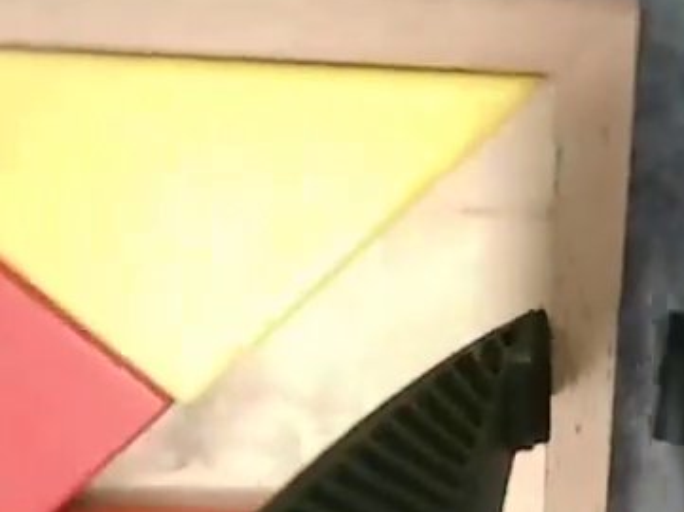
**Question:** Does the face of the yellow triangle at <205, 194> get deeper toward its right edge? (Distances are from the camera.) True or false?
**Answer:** false

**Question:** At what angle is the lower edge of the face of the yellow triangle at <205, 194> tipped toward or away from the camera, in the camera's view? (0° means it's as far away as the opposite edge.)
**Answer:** away by 23 deg

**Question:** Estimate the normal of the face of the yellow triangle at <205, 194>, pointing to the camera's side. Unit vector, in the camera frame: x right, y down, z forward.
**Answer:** x=-0.30, y=0.42, z=-0.86

